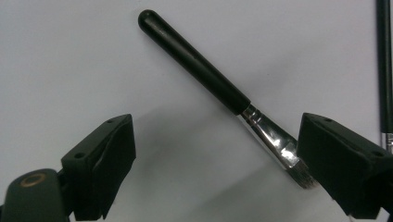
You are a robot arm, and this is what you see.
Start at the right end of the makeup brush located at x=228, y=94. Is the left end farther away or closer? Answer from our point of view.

closer

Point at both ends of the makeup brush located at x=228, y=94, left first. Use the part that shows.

x=141, y=12 and x=319, y=182

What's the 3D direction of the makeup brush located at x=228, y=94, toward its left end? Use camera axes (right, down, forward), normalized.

x=-0.73, y=-0.67, z=-0.13

